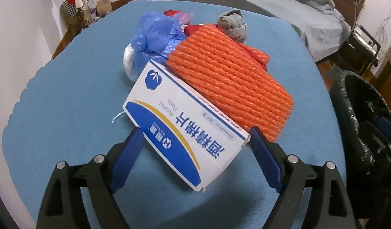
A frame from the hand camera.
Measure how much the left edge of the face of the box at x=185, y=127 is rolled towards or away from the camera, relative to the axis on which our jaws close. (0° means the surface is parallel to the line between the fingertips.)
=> 16° away
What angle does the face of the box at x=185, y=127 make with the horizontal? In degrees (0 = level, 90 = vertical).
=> 33°
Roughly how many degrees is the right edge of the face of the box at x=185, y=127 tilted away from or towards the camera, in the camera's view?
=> 19° towards
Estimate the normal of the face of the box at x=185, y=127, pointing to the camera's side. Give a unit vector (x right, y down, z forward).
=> x=-0.27, y=-0.06, z=-0.96
